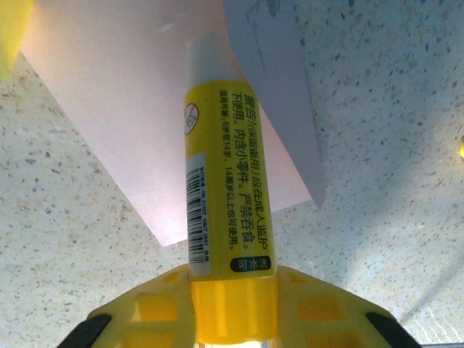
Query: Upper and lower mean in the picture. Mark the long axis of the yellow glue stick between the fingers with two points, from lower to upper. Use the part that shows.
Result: (235, 345) and (217, 32)
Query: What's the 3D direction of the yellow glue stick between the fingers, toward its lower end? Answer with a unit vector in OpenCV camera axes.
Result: x=0.06, y=0.98, z=-0.20
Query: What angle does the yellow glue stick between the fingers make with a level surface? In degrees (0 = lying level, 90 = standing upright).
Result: 47 deg
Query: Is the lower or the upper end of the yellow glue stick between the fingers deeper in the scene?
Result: the upper end
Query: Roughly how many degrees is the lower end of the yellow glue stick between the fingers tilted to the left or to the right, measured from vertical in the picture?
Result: 3 deg to the right
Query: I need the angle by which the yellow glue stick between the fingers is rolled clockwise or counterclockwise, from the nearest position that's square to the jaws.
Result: 4 deg counterclockwise
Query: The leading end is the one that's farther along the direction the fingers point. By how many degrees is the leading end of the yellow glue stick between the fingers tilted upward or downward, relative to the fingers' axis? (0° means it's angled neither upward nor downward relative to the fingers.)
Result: 53 deg upward
